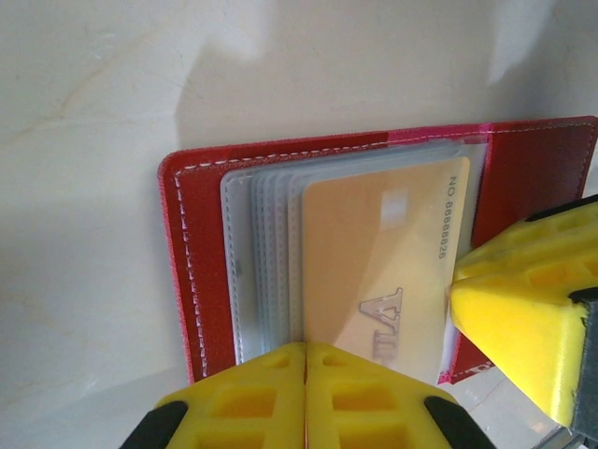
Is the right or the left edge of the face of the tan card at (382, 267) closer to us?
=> Left
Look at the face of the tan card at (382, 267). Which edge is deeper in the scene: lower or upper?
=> Lower
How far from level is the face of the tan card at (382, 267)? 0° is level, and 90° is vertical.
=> 1°
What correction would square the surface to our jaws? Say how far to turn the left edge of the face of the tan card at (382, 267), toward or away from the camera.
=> Turn it away from the camera by 30°
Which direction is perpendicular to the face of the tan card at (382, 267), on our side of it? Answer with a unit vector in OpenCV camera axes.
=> [0.49, 0.30, -0.82]
